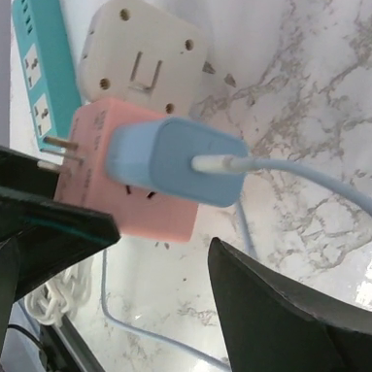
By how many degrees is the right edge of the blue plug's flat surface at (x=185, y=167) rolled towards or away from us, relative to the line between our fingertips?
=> 26° away
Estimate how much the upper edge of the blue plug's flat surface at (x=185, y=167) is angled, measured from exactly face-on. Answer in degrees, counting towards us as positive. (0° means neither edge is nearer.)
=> 5
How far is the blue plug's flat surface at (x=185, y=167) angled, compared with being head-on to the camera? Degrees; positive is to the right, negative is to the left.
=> 37
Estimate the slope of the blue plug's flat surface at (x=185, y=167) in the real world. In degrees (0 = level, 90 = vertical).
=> 83°
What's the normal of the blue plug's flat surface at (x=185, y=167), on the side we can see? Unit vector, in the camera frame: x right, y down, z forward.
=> [0.60, 0.11, -0.80]
